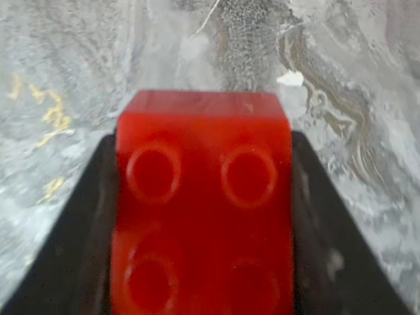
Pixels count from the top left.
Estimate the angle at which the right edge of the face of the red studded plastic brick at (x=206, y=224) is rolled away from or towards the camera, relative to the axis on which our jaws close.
1 degree away
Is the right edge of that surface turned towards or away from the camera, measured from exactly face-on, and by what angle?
0 degrees
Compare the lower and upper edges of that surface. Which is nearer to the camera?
upper
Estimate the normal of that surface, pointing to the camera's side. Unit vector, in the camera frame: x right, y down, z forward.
x=0.01, y=0.15, z=-0.99
